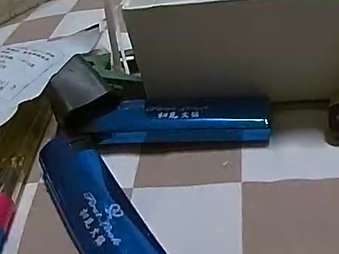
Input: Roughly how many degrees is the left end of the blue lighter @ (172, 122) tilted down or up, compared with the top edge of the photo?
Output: down by 2°
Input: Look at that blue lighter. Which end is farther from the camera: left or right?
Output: left
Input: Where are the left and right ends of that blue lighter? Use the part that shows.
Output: (75, 127) and (270, 120)
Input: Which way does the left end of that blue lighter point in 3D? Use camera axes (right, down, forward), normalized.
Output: [-0.97, 0.03, 0.25]
